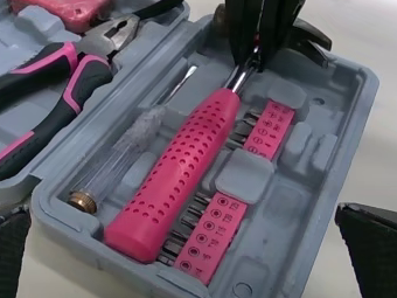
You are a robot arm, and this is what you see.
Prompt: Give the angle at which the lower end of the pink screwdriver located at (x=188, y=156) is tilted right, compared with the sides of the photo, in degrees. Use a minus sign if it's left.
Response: -33

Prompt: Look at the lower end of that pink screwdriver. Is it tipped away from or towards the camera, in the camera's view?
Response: towards

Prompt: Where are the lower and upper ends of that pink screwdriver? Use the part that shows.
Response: (x=123, y=255) and (x=255, y=52)

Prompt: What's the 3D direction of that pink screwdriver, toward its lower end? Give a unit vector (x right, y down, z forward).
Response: [-0.41, 0.64, -0.64]

